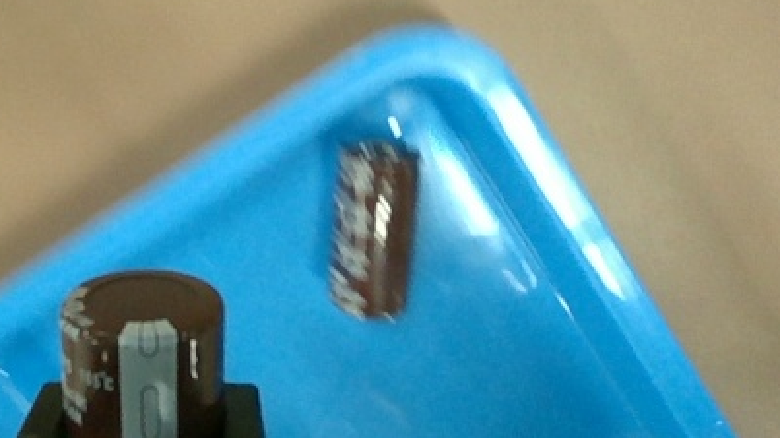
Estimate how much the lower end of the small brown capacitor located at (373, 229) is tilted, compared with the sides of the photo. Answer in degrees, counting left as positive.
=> 4
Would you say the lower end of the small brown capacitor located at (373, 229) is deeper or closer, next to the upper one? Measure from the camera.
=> deeper
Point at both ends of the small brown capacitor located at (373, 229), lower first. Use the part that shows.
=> (366, 317) and (379, 141)
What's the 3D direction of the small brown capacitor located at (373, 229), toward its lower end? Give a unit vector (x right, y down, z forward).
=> [-0.08, 0.94, 0.33]
